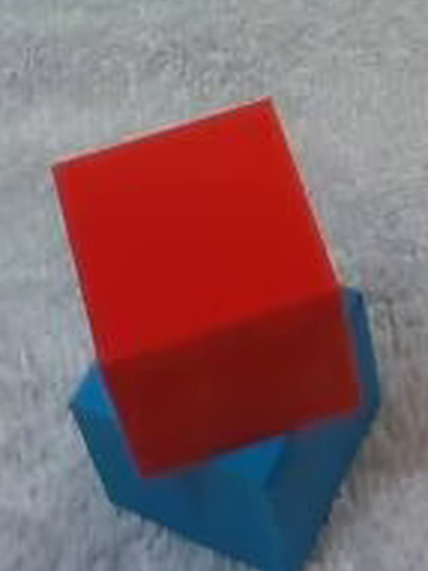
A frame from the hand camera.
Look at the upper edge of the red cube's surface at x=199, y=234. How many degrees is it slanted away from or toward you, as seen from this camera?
30° away from me

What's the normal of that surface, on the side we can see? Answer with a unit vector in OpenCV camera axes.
[-0.12, -0.48, -0.87]

